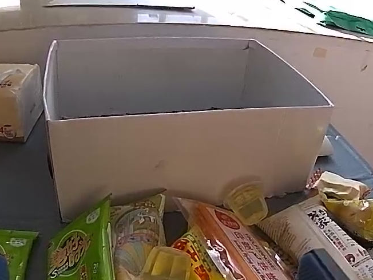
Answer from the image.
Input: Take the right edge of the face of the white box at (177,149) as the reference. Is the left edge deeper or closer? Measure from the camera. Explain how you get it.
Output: Normal (right, down, forward): x=0.28, y=0.58, z=-0.77
Result: Closer
